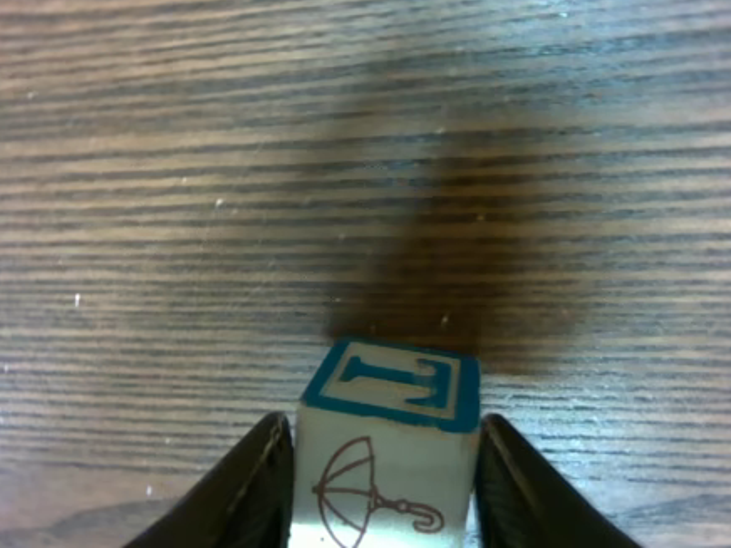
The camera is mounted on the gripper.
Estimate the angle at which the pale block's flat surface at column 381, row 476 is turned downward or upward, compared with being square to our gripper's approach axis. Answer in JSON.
{"direction": "up", "degrees": 21}

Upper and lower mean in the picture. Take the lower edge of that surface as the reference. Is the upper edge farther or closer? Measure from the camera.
Closer

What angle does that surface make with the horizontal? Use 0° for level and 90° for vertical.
10°

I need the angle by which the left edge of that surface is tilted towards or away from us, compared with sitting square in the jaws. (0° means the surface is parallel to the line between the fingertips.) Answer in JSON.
{"direction": "away", "degrees": 6}

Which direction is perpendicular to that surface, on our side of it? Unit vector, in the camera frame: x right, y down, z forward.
x=-0.15, y=0.11, z=-0.98

